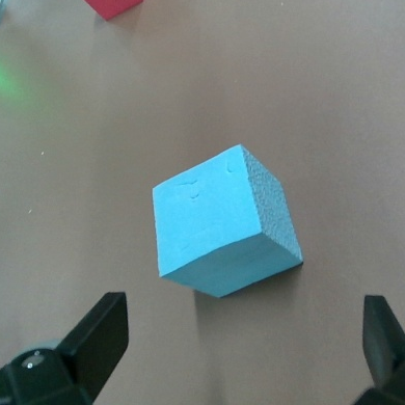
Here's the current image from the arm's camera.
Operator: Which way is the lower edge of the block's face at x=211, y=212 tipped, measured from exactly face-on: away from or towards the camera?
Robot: towards the camera
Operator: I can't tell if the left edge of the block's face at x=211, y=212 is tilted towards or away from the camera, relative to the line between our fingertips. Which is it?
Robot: away from the camera
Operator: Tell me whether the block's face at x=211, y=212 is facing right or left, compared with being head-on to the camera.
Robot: left
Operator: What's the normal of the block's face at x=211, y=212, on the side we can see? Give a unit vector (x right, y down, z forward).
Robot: x=-0.53, y=-0.38, z=-0.76
